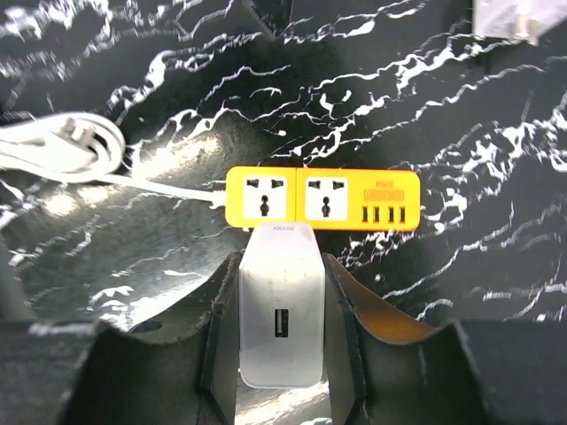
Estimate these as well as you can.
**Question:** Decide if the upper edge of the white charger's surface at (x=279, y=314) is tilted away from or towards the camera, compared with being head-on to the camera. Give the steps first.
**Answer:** Normal (right, down, forward): (-0.04, 0.11, -0.99)
Result: towards

